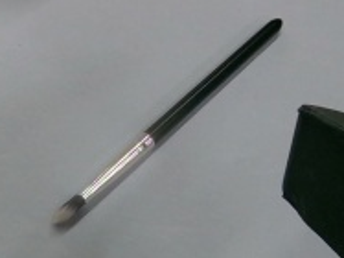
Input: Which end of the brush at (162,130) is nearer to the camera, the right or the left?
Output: Left
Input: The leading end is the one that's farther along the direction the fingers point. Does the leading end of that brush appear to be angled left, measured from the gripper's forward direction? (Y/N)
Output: N
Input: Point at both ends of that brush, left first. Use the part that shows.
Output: (55,228) and (281,19)
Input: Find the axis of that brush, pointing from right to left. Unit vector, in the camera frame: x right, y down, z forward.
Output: [-0.64, 0.61, -0.47]
